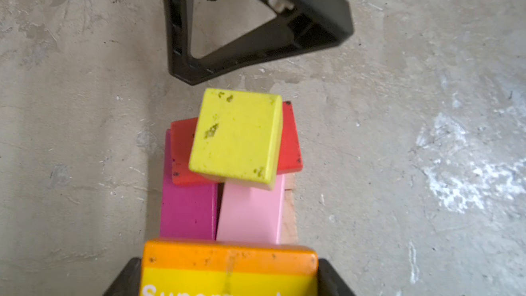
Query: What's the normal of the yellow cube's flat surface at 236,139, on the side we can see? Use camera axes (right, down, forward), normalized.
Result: [-0.06, -0.20, -0.98]
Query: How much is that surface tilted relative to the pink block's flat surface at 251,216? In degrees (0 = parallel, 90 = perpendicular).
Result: 0 deg
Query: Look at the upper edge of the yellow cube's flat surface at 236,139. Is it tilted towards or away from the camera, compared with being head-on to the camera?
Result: away
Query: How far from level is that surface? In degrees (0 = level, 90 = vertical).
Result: 2 deg
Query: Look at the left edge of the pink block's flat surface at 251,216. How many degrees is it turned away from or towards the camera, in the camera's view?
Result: away by 6 deg
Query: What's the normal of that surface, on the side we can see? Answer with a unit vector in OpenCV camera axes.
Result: [-0.06, -0.19, -0.98]
